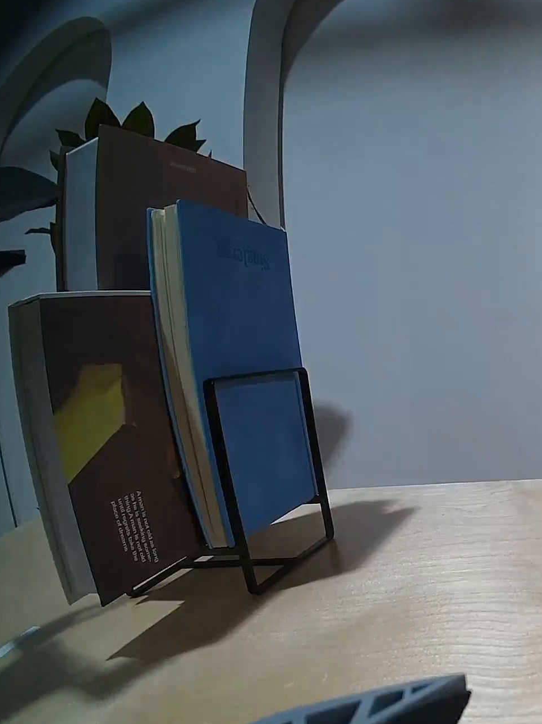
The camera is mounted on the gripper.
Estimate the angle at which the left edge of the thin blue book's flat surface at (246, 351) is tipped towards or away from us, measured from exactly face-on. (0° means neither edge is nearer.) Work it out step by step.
Normal (right, down, forward): x=0.85, y=-0.13, z=-0.50
Result: Towards by 58 degrees.
